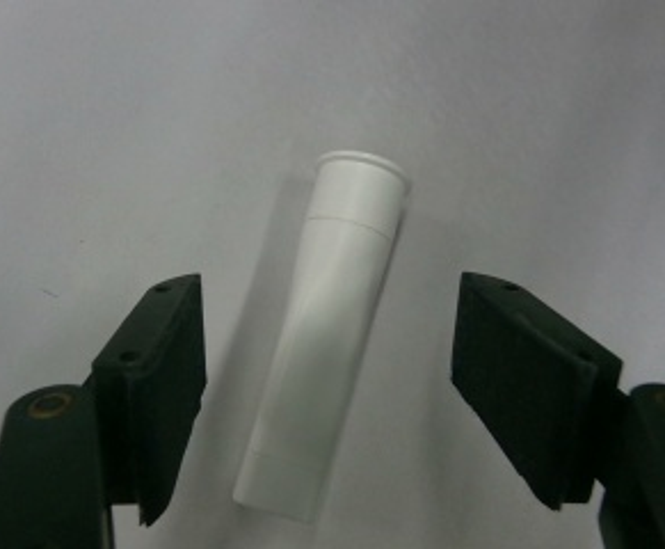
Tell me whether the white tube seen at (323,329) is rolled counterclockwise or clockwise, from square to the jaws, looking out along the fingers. CW
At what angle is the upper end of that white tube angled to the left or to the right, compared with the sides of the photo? right by 16°
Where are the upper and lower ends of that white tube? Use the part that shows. (373,155) and (270,513)
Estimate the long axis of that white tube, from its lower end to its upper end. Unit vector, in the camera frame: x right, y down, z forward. [0.27, -0.94, 0.22]
